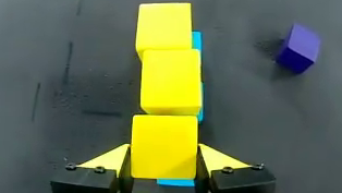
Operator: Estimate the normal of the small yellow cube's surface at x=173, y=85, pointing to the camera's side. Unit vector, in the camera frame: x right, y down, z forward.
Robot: [-0.07, -0.43, -0.90]
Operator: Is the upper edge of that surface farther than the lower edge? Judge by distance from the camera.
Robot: yes
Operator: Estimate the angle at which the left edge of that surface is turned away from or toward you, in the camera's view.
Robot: away by 4°
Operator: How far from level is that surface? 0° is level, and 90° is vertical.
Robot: 13°
